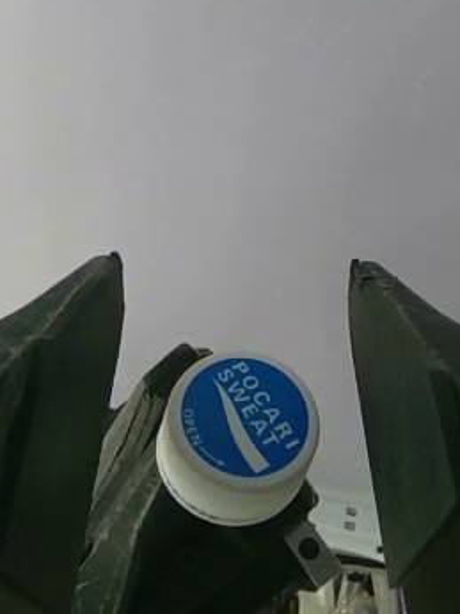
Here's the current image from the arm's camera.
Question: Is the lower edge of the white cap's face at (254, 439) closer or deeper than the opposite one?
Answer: Closer.

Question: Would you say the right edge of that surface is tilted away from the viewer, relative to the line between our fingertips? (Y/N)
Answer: Y

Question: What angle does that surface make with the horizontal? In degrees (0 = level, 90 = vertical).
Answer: 88 deg.

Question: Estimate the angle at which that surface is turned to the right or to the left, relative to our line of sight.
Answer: Right by 10 deg.

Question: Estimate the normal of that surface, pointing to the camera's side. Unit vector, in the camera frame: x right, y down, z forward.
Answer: [0.13, -0.57, -0.81]

